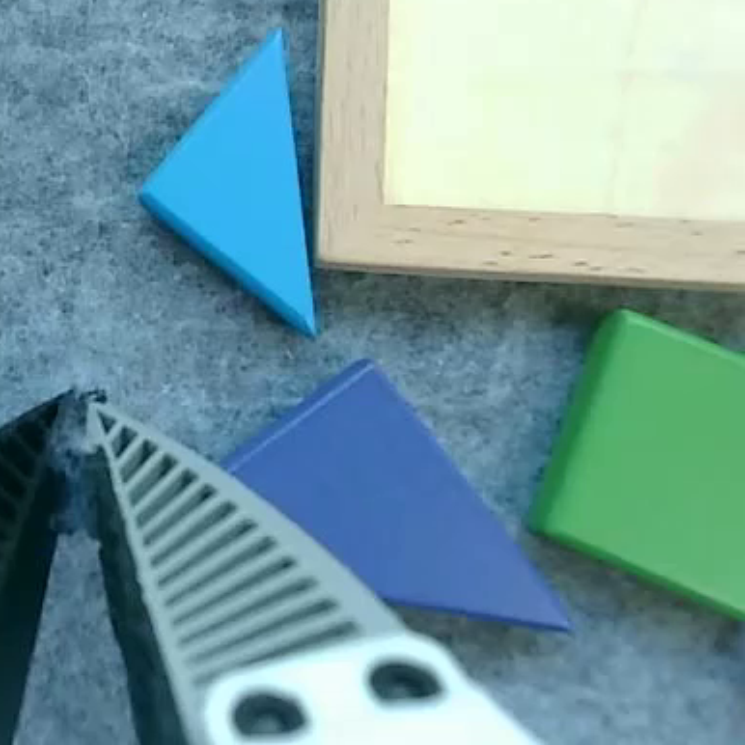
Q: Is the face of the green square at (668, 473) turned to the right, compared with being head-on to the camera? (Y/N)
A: Y
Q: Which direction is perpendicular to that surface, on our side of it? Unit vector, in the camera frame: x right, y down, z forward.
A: x=0.14, y=-0.08, z=-0.99
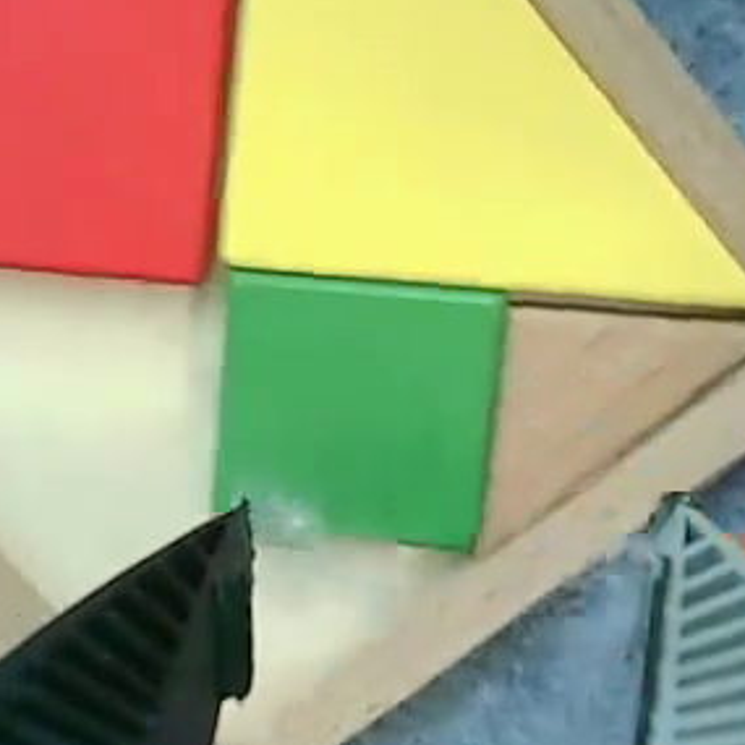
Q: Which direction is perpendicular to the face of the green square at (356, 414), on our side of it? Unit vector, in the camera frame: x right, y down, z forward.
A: x=-0.02, y=0.18, z=-0.98
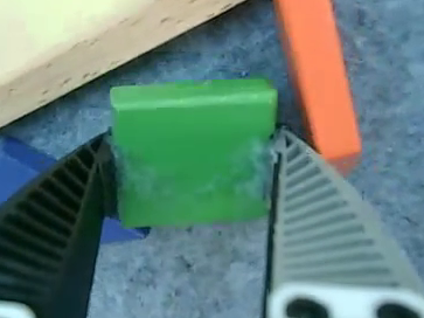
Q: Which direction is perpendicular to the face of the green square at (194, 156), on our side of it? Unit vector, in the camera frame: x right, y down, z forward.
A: x=0.09, y=0.53, z=-0.84
